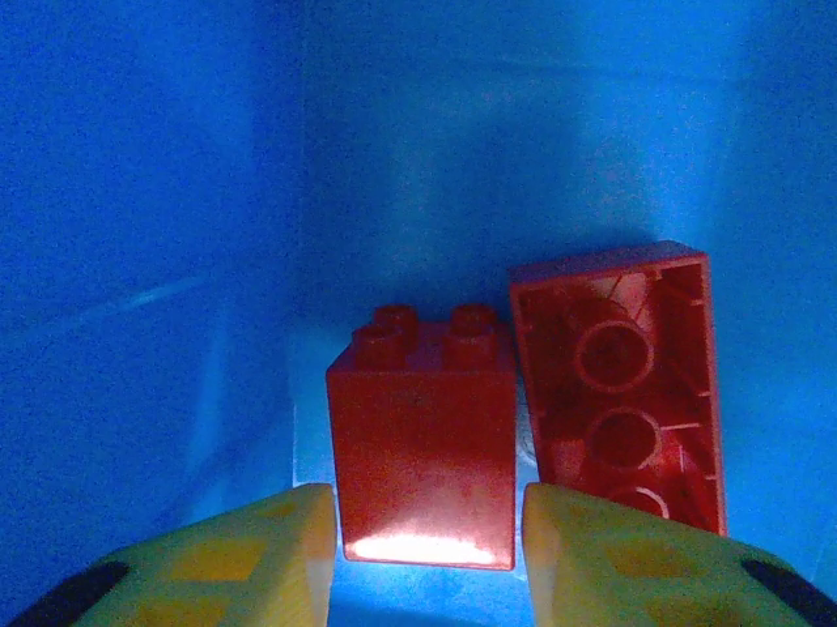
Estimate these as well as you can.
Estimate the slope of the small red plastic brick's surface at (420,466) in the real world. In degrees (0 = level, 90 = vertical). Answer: 3 degrees.
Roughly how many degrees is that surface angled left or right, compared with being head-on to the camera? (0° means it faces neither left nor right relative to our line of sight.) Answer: 7 degrees left.
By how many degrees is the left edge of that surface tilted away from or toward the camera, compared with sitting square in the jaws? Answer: 5 degrees away from the camera.
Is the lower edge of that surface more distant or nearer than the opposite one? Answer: More distant.
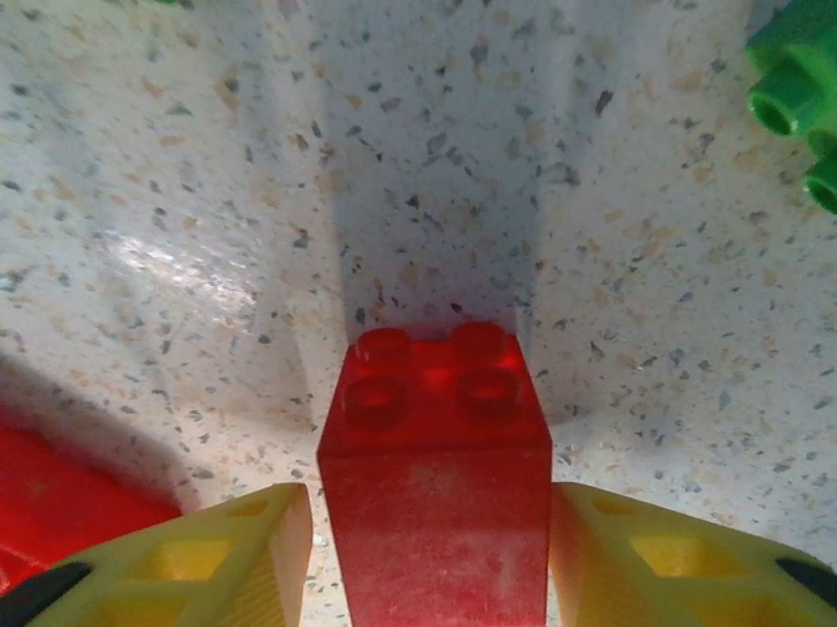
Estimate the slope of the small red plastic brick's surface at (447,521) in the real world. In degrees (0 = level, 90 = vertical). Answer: 1 degree.
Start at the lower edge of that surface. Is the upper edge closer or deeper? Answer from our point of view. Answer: Closer.
